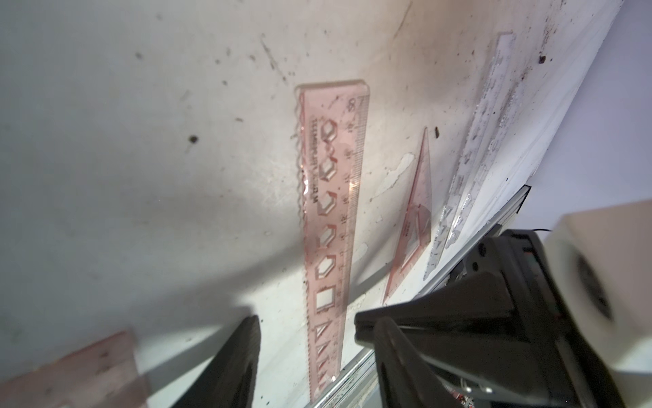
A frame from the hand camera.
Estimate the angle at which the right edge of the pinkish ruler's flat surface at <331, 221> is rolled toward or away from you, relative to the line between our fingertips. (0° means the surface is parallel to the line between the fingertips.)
Away by 39 deg

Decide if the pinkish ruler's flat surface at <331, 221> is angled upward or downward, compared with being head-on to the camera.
Down

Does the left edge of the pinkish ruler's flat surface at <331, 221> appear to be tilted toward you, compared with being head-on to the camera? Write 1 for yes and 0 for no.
1

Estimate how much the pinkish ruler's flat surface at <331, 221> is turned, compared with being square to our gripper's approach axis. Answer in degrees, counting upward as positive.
-6

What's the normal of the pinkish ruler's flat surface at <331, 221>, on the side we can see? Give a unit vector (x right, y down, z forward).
[0.64, 0.43, -0.64]

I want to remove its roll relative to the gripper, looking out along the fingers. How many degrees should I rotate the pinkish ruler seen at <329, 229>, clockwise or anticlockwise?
Turn it anticlockwise by 1 deg

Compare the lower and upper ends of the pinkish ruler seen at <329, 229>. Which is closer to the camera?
Upper

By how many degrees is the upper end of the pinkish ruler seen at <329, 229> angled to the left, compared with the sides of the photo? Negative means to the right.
-2

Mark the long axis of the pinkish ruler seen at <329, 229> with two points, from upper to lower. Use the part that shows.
<335, 80> and <322, 401>

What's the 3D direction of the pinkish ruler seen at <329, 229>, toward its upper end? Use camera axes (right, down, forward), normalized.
[0.03, -0.85, -0.53]

